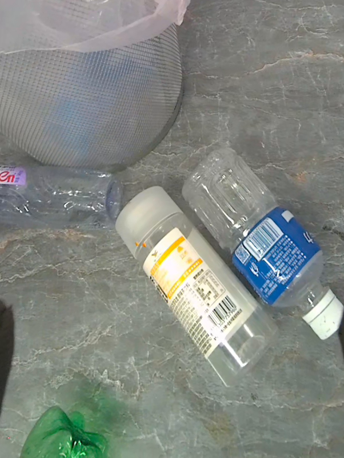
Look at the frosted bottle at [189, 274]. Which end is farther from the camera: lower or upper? upper
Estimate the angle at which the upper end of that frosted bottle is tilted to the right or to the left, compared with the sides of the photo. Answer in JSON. {"direction": "left", "degrees": 35}
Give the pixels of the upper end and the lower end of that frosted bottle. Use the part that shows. [134, 197] and [253, 365]
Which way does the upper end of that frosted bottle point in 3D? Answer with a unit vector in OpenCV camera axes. x=-0.61, y=-0.74, z=0.29
